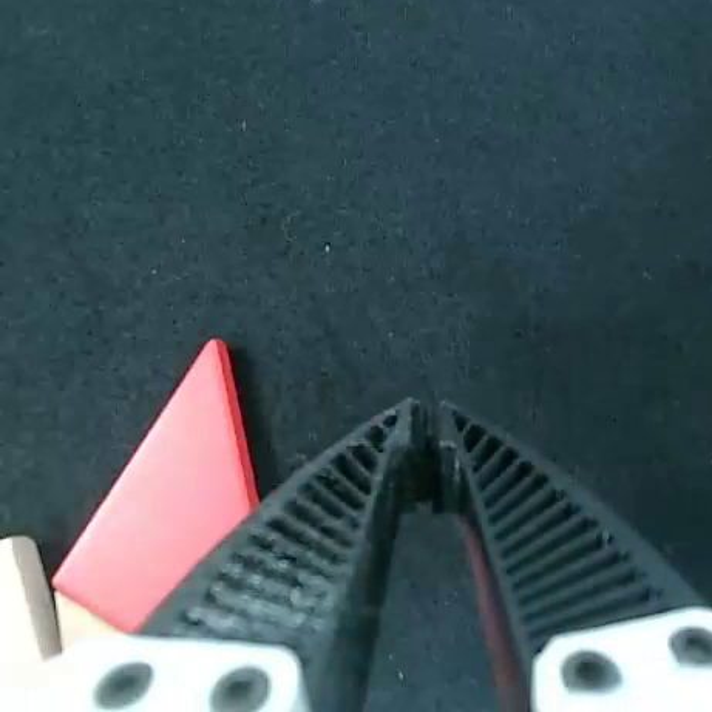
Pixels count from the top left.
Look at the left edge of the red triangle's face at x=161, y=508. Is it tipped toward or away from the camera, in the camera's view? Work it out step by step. Normal (right, down, forward): (-0.22, -0.23, -0.95)
Result: Away
